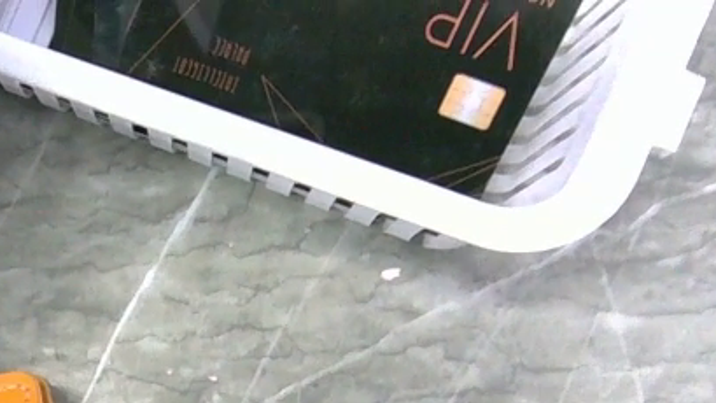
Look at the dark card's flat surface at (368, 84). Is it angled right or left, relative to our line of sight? Right.
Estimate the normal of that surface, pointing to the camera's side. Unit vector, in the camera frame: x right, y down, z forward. x=0.14, y=-0.01, z=-0.99
